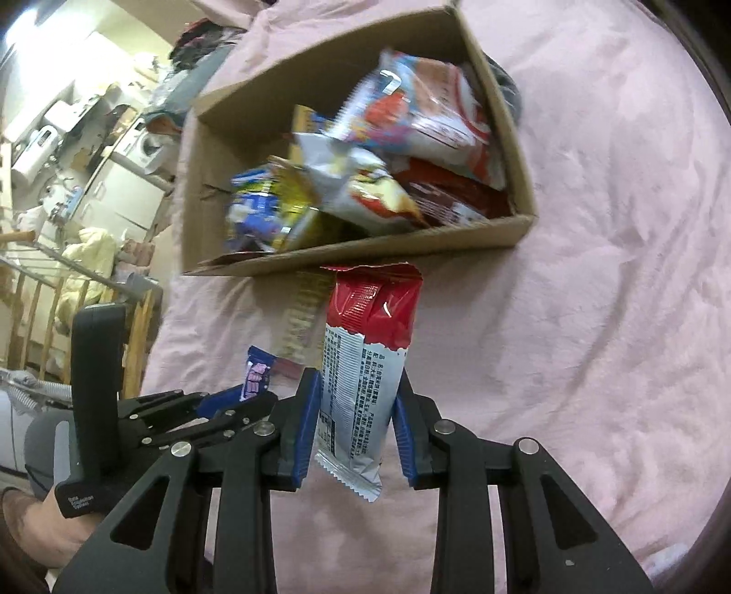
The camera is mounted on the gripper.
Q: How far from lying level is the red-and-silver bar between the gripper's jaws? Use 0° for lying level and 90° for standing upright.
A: 29°.
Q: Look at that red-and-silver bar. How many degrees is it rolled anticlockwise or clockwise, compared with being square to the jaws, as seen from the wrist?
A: Clockwise by 7°.
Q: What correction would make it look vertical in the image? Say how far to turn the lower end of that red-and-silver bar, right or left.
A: Turn it right by 9°.
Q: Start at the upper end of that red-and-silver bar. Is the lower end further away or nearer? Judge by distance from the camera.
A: Further away.
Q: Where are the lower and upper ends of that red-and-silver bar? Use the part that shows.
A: (341, 496) and (381, 259)
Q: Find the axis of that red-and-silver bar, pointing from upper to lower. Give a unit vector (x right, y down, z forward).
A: [-0.14, 0.96, 0.23]
